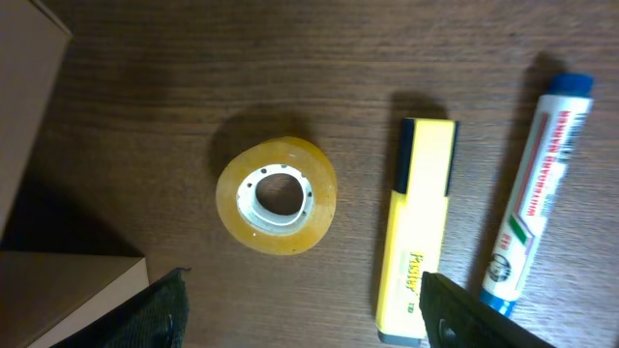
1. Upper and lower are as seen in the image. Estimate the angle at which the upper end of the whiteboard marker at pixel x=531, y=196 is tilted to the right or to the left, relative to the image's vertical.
Right by 19 deg.
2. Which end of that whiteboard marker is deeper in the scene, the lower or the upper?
Lower.
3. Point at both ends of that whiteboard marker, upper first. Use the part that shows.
x=574, y=73 and x=492, y=309
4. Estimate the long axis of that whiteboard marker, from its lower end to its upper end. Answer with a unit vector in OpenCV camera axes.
x=0.14, y=-0.96, z=-0.26
